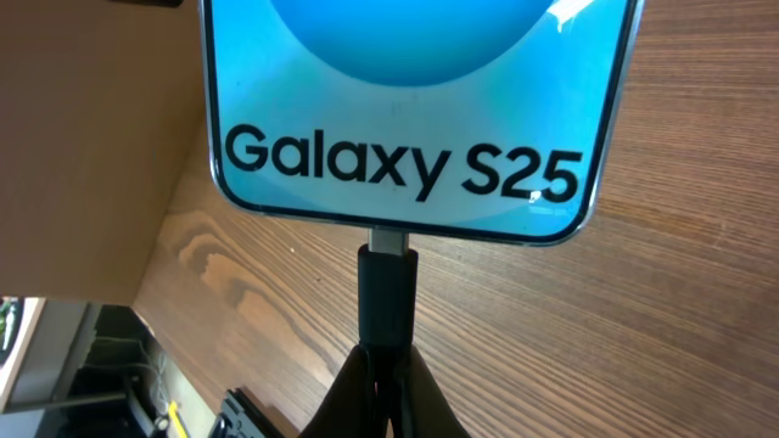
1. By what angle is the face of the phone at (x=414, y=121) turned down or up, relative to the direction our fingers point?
up by 5 degrees
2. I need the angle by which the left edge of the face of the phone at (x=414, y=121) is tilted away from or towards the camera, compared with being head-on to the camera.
away by 6 degrees
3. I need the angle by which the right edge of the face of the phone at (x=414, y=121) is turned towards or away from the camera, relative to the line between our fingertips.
towards by 10 degrees
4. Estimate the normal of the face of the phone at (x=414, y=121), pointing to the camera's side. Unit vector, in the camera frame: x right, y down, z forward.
(-0.17, 0.33, -0.93)
